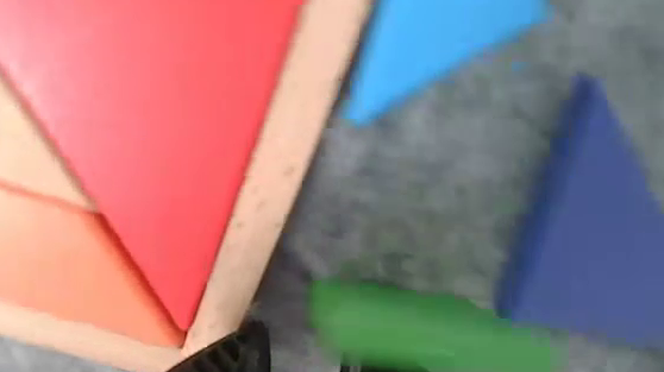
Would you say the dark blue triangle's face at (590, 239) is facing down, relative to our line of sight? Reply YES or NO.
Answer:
YES
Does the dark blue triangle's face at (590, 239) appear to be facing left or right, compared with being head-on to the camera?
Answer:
right
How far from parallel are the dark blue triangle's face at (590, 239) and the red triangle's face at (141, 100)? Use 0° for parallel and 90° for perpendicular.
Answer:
5 degrees
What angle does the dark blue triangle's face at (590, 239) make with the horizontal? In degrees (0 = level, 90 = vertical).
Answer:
4 degrees
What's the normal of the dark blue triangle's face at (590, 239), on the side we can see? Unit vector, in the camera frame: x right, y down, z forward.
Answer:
[0.12, 0.31, -0.94]
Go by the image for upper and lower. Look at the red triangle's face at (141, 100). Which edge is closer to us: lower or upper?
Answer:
the upper edge
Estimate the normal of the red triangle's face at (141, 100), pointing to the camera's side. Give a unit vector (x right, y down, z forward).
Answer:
[0.05, 0.36, -0.93]
